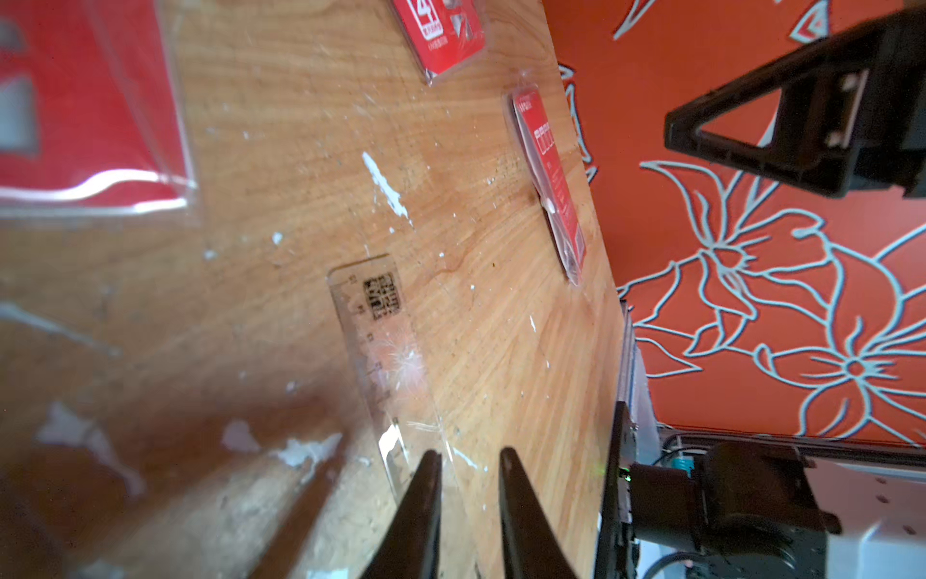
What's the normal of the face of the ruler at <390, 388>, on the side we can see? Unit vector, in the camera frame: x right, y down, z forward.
[0.80, -0.14, -0.58]
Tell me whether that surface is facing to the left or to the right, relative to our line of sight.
Right
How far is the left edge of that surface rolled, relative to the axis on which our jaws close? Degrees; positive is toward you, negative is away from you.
55
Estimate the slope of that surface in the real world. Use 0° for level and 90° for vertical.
0 degrees
